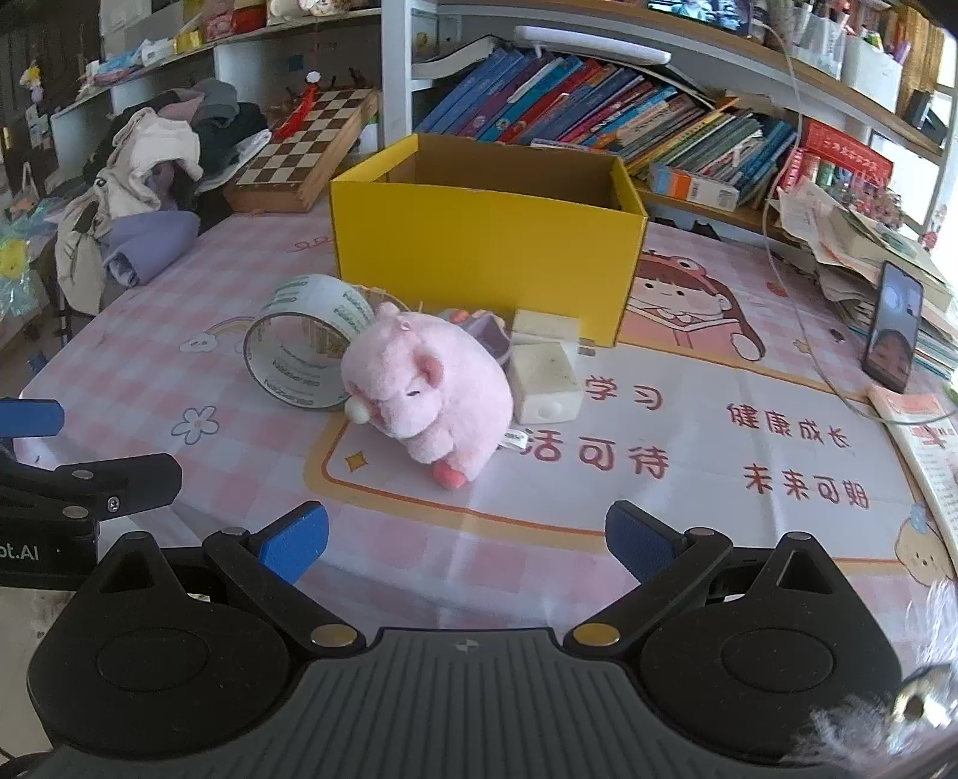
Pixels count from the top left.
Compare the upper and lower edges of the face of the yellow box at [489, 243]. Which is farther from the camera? lower
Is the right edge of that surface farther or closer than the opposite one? closer
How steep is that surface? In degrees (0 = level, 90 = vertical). 90°
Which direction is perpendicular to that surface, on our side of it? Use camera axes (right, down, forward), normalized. (-0.19, 0.67, -0.72)
